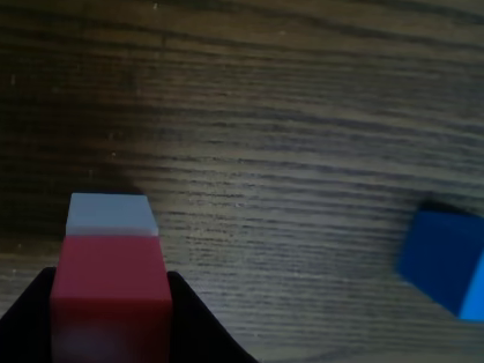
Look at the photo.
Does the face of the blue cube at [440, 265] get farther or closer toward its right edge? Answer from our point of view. Closer.
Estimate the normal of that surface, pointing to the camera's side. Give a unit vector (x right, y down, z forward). [-0.92, -0.11, -0.39]
